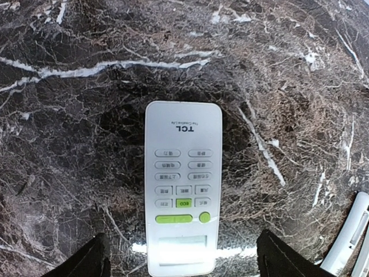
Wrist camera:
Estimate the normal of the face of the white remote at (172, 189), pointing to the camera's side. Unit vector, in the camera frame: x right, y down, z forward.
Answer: x=0.19, y=-0.02, z=-0.98
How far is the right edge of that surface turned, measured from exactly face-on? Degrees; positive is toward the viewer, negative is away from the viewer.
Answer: -8
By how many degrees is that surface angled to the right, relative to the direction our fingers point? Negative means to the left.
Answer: 11
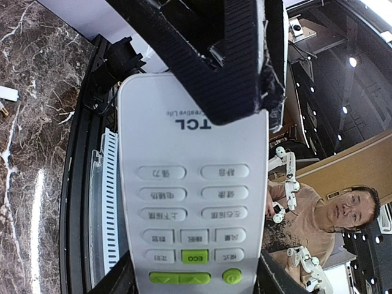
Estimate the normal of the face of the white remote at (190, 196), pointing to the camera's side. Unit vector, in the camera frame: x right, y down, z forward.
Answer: x=0.01, y=0.09, z=-1.00
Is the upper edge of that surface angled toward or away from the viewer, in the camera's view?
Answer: Toward the viewer
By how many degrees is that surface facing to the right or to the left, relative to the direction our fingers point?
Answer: 0 degrees
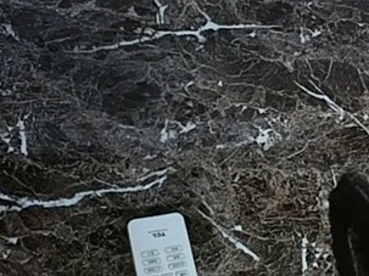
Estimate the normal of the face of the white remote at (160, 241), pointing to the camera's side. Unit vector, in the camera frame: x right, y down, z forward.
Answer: x=0.27, y=-0.37, z=-0.89
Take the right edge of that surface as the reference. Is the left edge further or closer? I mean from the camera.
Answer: Closer
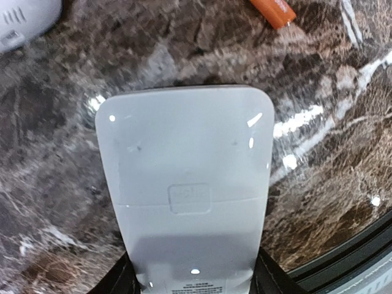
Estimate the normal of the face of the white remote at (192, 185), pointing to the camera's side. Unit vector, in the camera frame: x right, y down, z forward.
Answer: x=0.04, y=0.28, z=-0.96
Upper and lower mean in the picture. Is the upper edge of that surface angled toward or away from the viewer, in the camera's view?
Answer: Toward the viewer
